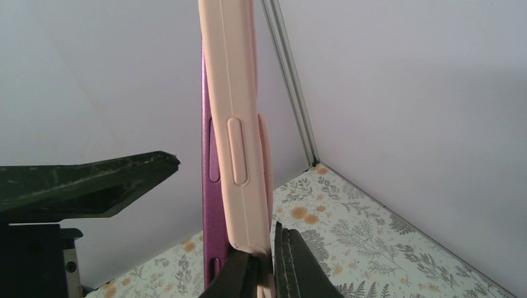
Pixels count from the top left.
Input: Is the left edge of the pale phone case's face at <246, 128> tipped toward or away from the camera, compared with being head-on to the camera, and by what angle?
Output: 1° toward
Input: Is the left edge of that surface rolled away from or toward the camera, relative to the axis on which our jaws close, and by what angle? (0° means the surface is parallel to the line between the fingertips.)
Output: 6° toward
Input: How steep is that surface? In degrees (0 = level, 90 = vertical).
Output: 72°
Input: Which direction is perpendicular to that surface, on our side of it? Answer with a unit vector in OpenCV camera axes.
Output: (0.07, 0.17, -0.98)
